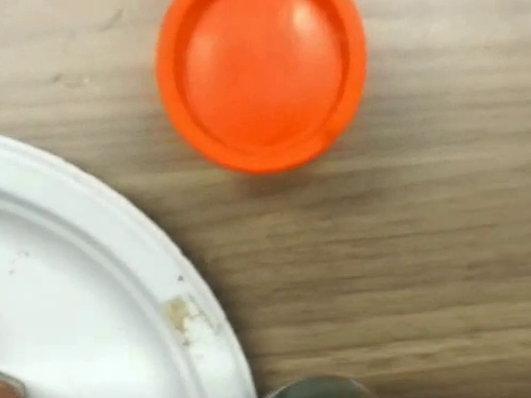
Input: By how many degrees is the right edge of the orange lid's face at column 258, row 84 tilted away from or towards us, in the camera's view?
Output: 1 degree towards us
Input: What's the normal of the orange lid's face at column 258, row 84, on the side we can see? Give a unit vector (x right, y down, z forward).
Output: x=0.00, y=0.02, z=-1.00
